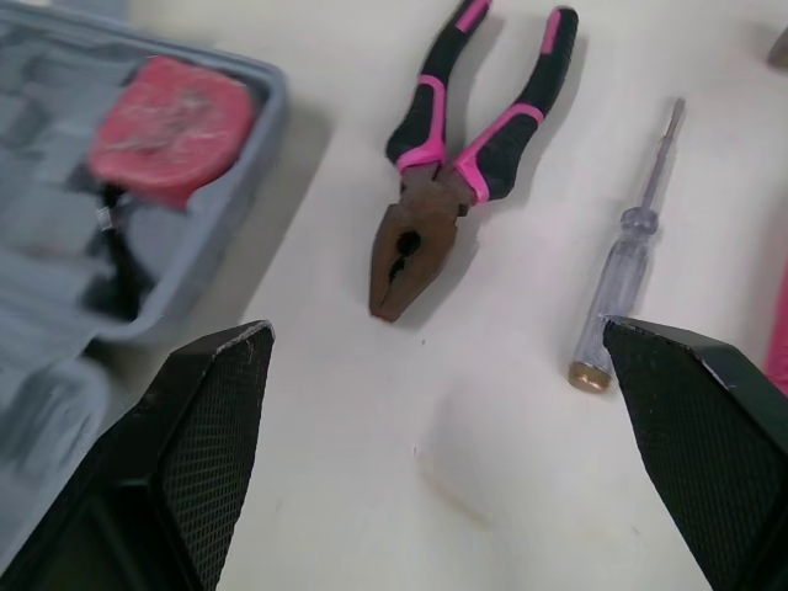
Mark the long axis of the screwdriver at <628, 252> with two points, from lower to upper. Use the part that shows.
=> <575, 387> and <687, 99>
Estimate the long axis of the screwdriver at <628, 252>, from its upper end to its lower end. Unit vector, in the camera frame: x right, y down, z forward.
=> x=-0.48, y=0.81, z=-0.34
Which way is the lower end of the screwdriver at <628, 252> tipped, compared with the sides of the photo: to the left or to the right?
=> to the left
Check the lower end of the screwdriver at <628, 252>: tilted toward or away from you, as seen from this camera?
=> toward me
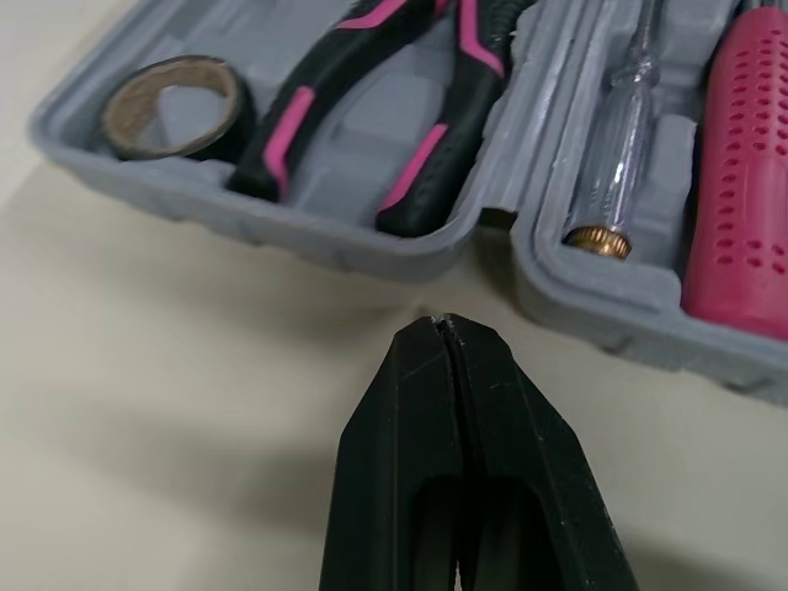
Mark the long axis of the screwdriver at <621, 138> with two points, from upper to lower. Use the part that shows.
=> <656, 0> and <591, 253>
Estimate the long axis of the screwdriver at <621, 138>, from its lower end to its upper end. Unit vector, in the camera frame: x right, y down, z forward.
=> x=0.37, y=-0.84, z=0.39
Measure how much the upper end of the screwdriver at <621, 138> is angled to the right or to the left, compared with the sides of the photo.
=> to the right by 14 degrees
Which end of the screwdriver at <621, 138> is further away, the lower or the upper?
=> the upper end
